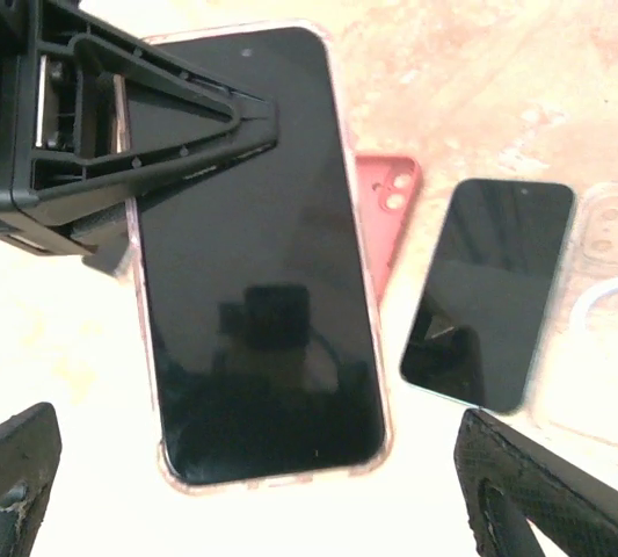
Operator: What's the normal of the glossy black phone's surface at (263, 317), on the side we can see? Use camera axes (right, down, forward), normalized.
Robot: (0.07, -0.09, -0.99)
